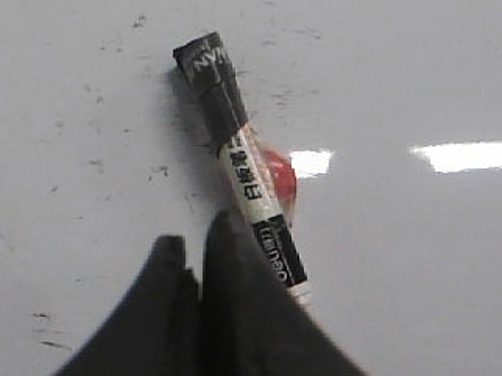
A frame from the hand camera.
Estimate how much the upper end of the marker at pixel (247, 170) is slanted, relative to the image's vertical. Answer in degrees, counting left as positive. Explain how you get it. Ends: upper (194, 39); lower (301, 306)
Result: 22
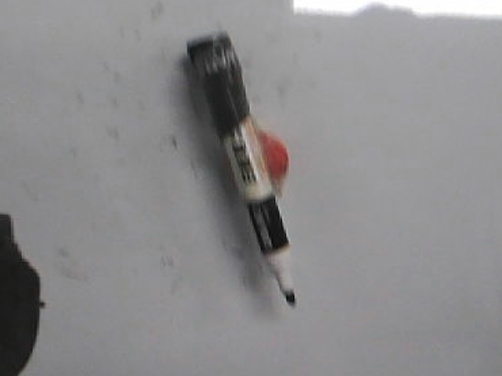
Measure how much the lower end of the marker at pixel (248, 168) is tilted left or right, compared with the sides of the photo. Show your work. Ends: lower (293, 304); upper (205, 35)
Result: right by 18°
